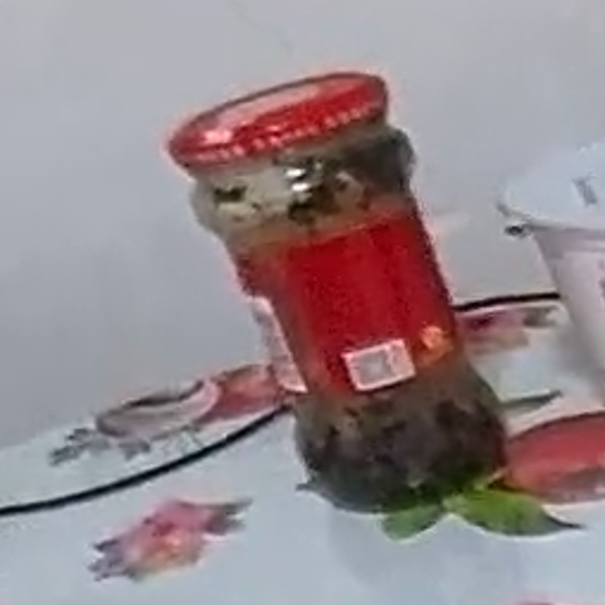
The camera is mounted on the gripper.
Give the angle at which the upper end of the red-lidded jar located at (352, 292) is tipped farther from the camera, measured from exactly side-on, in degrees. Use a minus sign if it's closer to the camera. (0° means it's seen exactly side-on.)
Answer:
-18
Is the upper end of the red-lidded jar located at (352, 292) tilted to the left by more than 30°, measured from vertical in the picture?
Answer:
no
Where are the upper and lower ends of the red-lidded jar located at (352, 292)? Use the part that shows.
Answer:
(281, 83) and (416, 505)
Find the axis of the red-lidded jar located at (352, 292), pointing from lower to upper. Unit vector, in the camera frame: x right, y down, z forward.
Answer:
x=-0.27, y=-0.92, z=-0.29
